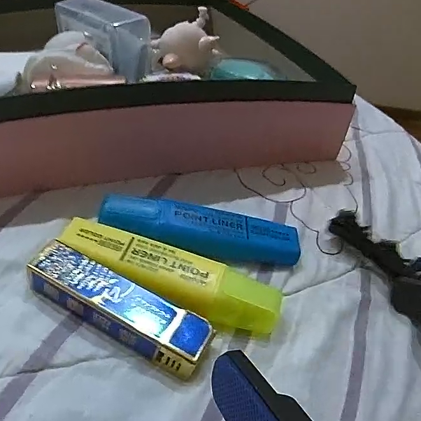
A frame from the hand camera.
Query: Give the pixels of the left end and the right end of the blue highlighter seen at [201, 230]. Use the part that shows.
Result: [100, 208] and [300, 253]
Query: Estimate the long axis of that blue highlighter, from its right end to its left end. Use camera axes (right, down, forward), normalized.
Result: [-0.97, -0.21, -0.16]
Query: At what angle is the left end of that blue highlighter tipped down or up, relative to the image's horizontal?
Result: 13 degrees up
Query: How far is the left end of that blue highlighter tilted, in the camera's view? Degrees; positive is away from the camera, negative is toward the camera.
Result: -9
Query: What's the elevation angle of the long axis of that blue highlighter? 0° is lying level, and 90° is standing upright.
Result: 2 degrees
